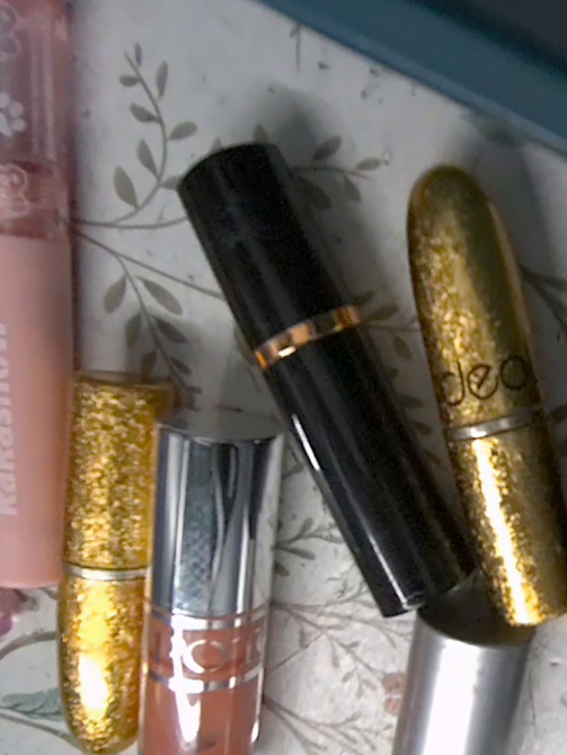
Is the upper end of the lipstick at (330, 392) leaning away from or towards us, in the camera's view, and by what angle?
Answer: away by 6 degrees
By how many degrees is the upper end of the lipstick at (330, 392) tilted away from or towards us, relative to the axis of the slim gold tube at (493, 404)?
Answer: away by 5 degrees
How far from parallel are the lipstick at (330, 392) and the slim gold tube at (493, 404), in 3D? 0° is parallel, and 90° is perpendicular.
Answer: 14 degrees
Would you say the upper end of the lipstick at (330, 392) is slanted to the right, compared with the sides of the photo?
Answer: no
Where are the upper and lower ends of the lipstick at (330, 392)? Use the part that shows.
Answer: (212, 153) and (432, 598)
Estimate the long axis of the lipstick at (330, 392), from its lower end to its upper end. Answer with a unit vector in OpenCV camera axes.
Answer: x=-0.44, y=-0.89, z=0.13
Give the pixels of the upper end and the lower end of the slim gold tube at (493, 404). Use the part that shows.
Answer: (442, 167) and (540, 623)
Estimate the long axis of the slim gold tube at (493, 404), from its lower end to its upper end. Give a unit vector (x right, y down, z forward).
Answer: x=-0.24, y=-0.97, z=0.03
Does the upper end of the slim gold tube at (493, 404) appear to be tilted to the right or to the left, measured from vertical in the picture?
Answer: left
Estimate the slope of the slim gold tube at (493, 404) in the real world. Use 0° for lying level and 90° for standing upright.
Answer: 0 degrees
